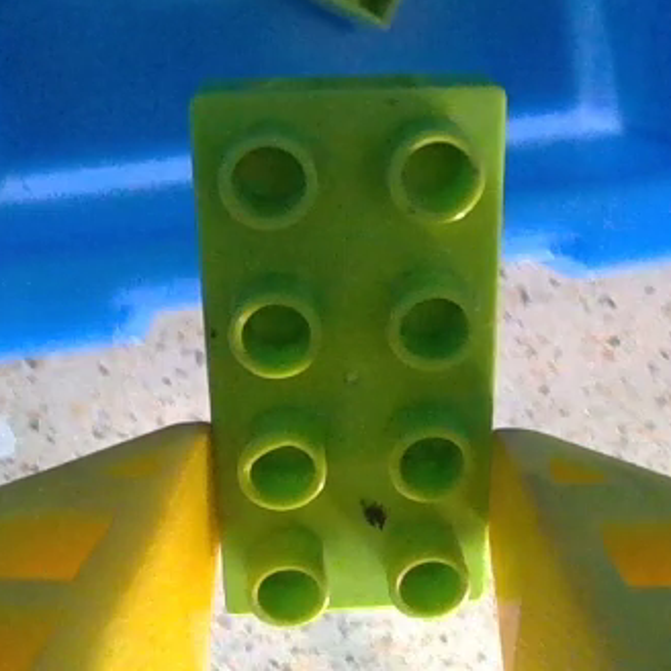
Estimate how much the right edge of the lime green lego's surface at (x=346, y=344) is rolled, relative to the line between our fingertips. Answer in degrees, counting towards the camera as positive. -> -3
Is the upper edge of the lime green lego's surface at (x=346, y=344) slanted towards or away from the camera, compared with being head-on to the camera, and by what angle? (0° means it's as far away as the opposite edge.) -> 25 degrees towards the camera
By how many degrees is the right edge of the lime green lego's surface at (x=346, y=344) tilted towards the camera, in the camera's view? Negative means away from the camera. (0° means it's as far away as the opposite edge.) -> -3
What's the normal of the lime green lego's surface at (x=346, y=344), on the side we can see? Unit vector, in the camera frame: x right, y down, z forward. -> x=0.03, y=0.41, z=-0.91
